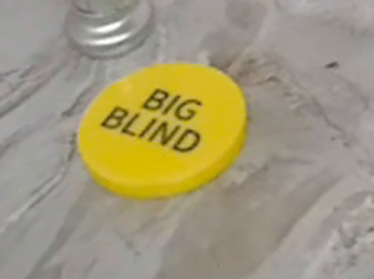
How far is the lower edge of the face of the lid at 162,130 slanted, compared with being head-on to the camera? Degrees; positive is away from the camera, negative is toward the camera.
-47
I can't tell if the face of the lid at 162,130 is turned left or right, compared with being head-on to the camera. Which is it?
left
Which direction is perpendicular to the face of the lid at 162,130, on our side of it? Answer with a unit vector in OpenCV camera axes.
[-0.18, -0.72, -0.67]
